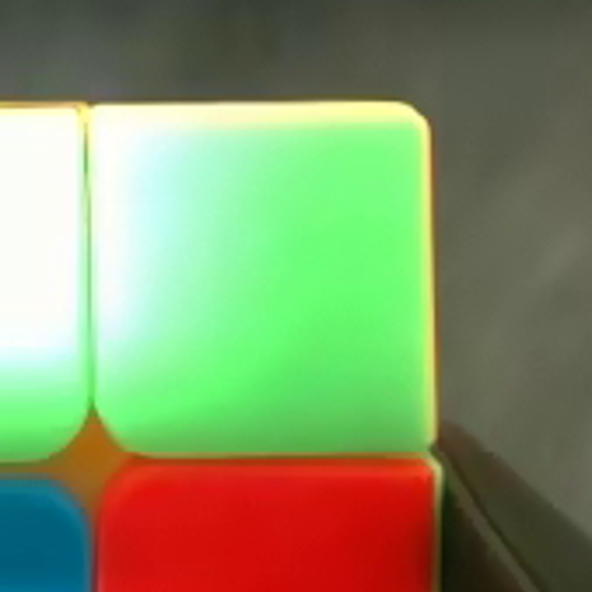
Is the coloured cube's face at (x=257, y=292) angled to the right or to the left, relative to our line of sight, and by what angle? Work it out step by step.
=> Normal (right, down, forward): [0.21, 0.03, -0.98]
Result: 10° right
